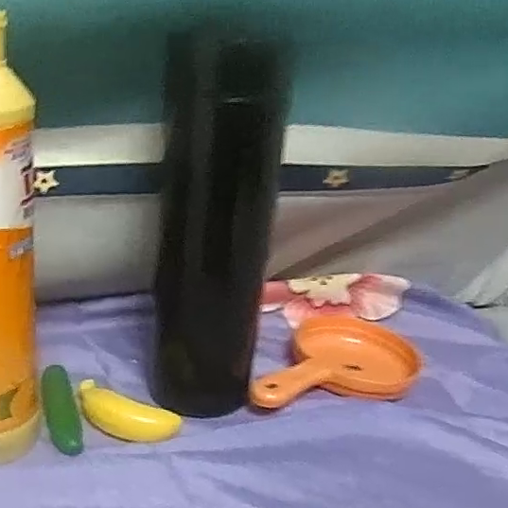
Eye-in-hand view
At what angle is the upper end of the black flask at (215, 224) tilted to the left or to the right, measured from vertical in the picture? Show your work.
Ends: upper (233, 35); lower (198, 417)
Result: 5 degrees right
